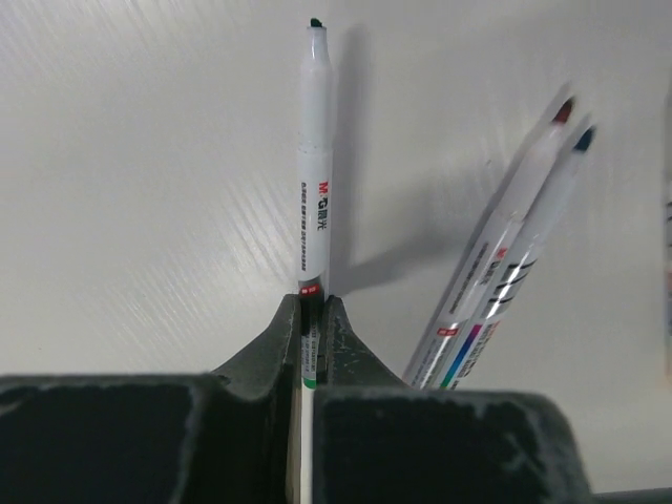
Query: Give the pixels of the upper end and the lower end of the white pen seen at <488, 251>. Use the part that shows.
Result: <572, 98> and <413, 386>
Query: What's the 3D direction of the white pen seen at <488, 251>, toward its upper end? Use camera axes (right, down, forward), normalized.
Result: (0.27, -0.82, -0.51)
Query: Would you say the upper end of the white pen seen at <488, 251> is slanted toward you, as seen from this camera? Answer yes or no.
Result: yes
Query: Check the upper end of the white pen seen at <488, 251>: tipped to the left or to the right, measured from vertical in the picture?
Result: right
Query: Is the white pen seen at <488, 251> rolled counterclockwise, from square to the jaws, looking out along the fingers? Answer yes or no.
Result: no
